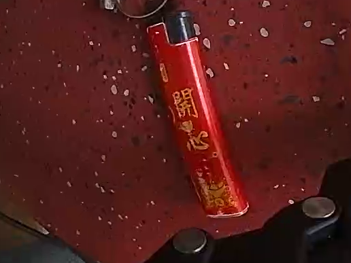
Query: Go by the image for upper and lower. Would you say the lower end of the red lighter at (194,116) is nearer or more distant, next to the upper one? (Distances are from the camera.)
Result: More distant.
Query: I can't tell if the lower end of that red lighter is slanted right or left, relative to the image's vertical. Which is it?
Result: Right.
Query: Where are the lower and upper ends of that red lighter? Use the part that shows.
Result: (229,218) and (169,12)
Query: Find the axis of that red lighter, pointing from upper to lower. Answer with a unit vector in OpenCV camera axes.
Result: x=0.28, y=0.94, z=0.20
